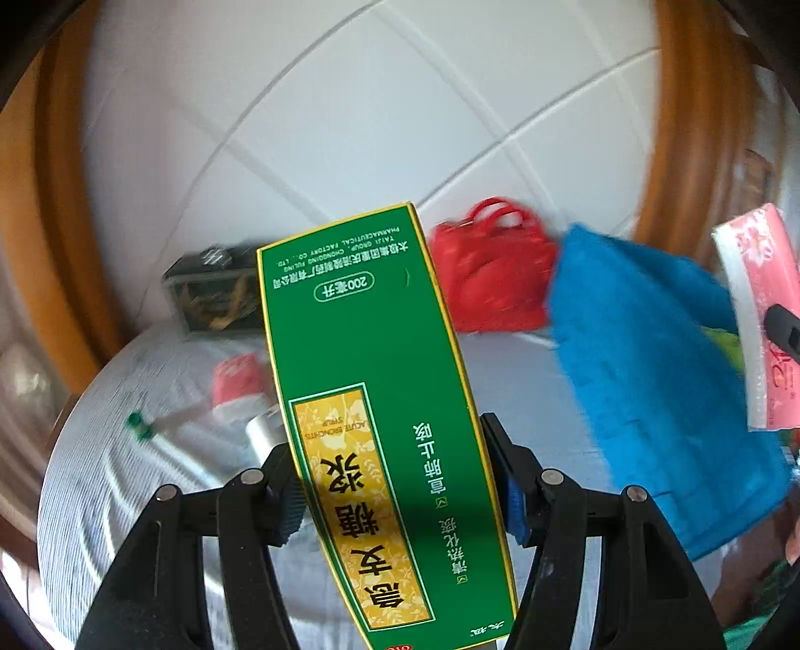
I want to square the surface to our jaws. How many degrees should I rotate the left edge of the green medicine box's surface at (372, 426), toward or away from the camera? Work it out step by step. Normal (right, down, forward): [-0.02, -0.26, -0.97]
Line between the fingertips: [1.00, 0.01, 0.02]
Result: turn it 2° toward the camera
